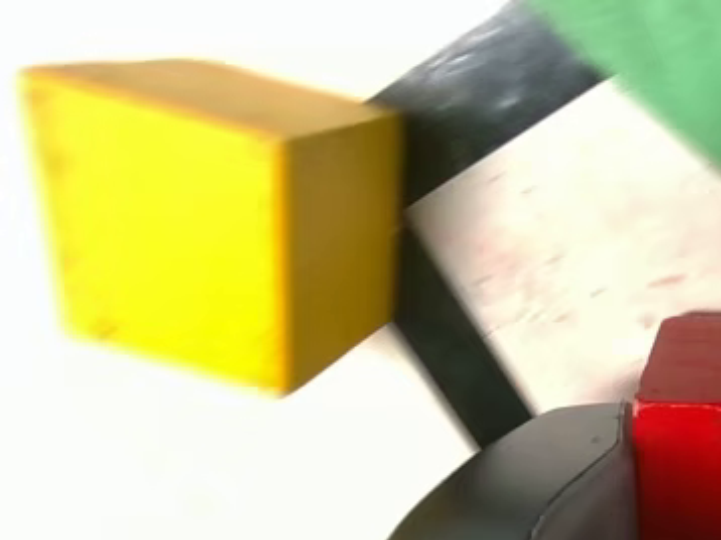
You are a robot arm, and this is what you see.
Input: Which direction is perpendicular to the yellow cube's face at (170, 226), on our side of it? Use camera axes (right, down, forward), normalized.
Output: (-0.44, 0.28, -0.85)
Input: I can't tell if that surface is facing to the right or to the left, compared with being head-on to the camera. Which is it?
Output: To the left
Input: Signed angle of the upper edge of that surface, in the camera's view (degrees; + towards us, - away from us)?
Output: 19
